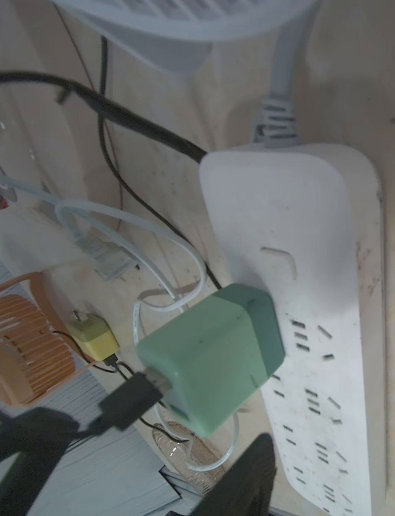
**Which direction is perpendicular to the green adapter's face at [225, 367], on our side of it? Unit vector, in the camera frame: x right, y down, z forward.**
x=0.48, y=0.19, z=-0.86

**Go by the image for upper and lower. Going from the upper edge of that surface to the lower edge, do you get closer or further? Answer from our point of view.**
further

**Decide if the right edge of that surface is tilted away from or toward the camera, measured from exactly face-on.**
away

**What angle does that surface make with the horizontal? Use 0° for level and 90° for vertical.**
84 deg

